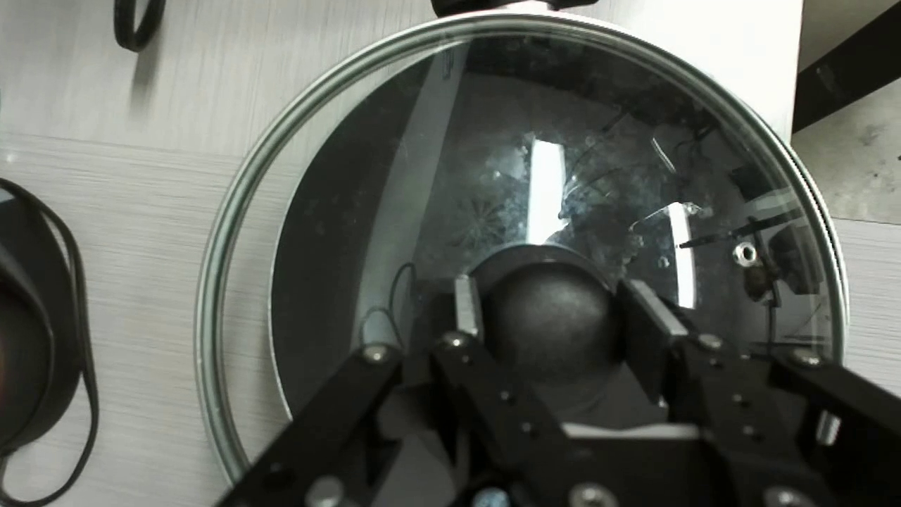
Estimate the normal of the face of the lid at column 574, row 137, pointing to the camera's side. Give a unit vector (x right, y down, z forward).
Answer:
(0.01, -0.05, -1.00)
